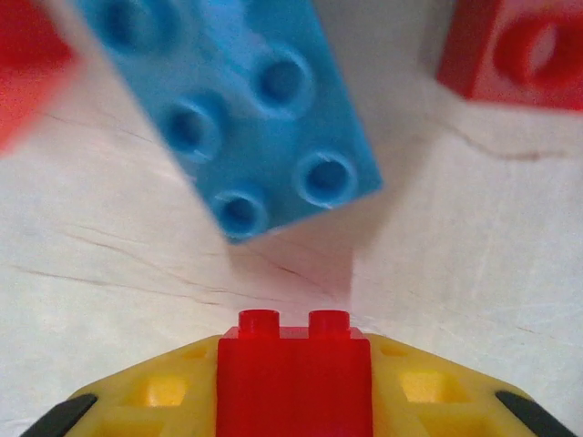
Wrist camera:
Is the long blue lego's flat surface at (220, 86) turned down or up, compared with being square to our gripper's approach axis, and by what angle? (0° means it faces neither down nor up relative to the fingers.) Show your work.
Normal (right, down, forward): [-0.12, 0.49, -0.87]
Fingers: [-0.01, -0.44, 0.90]
Result: Down by 3 deg.

